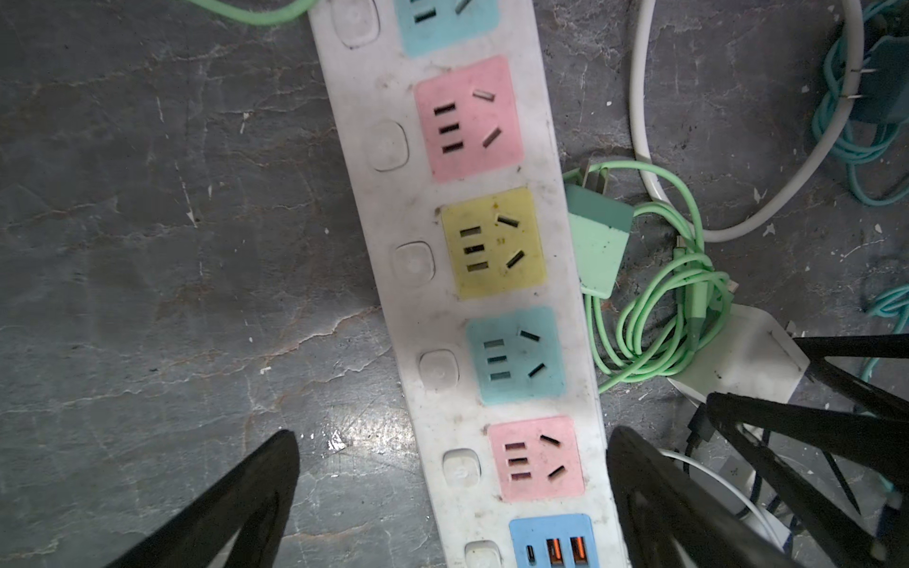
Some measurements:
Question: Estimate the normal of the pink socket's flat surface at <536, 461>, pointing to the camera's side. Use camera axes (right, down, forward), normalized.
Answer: x=-0.12, y=0.19, z=-0.97

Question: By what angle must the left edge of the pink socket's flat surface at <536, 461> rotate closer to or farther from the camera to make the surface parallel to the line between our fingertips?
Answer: turn it closer to the camera by 7 deg

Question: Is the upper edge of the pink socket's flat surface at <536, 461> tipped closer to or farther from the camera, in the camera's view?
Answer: closer

